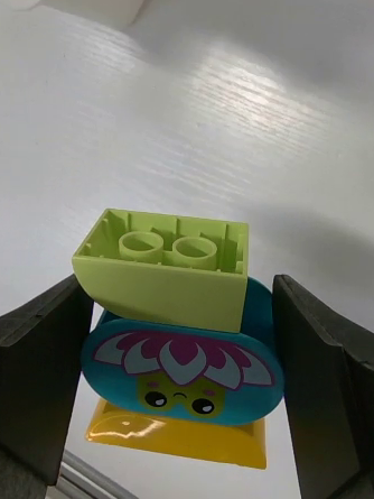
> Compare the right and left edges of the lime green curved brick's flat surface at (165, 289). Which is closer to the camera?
the right edge
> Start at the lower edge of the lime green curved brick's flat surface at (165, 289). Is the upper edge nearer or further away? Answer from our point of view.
nearer
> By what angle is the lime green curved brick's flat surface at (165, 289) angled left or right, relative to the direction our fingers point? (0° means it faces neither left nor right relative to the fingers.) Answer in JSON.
{"direction": "left", "degrees": 9}
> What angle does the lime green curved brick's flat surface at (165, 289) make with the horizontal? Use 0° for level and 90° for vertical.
23 degrees
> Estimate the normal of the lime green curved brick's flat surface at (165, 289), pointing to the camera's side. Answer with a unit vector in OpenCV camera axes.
x=-0.19, y=0.58, z=-0.79
